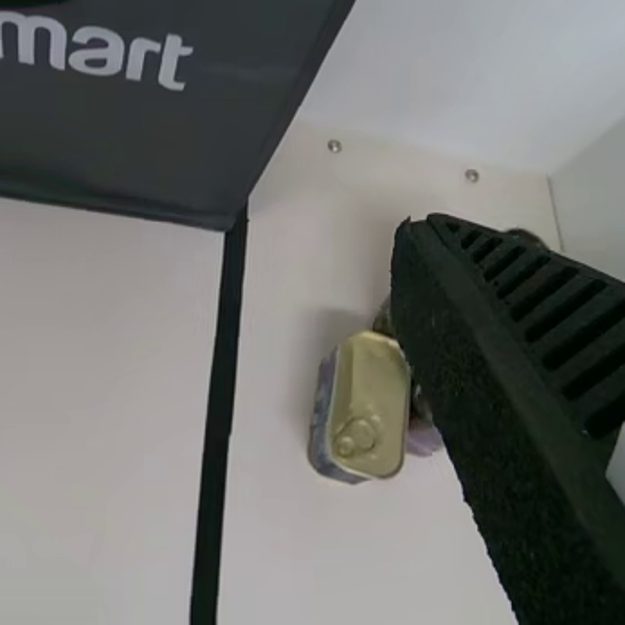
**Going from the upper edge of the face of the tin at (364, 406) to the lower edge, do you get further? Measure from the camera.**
no

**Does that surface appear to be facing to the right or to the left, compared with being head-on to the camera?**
right

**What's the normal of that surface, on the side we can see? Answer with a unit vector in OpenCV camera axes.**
[0.32, -0.33, -0.89]

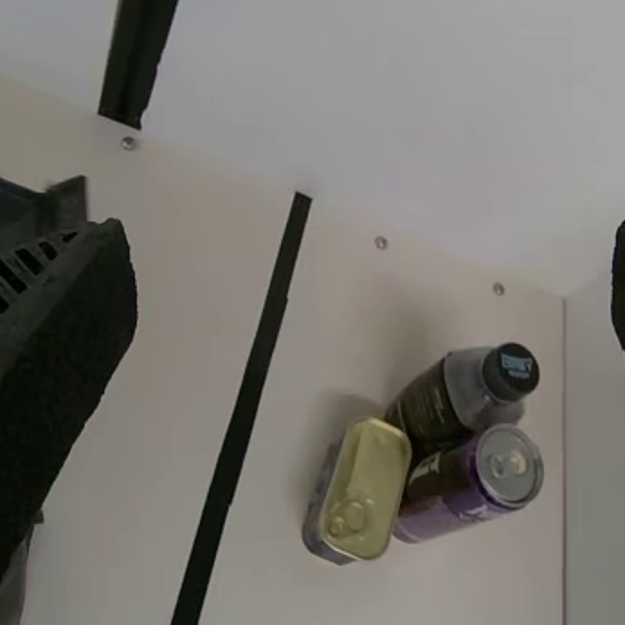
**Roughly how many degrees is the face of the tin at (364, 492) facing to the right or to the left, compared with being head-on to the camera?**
right by 22°

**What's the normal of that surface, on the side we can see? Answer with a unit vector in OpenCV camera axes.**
[0.31, -0.36, -0.88]

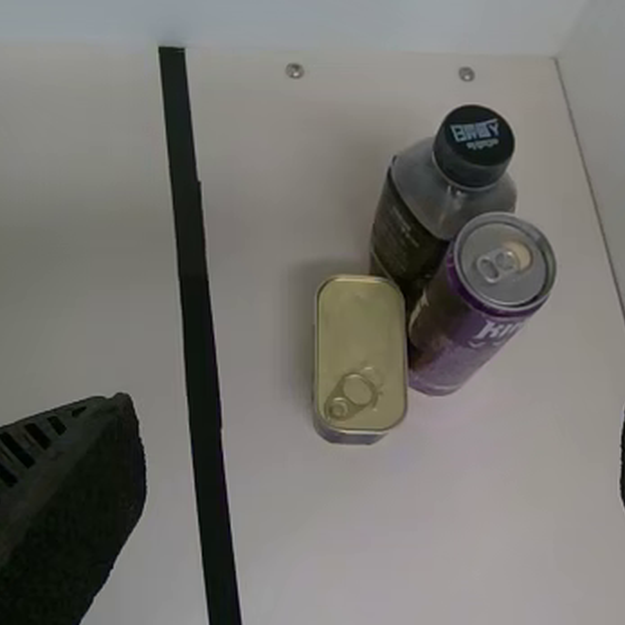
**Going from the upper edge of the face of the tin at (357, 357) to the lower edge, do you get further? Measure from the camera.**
no

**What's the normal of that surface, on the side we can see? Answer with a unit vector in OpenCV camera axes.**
[0.06, -0.35, -0.94]

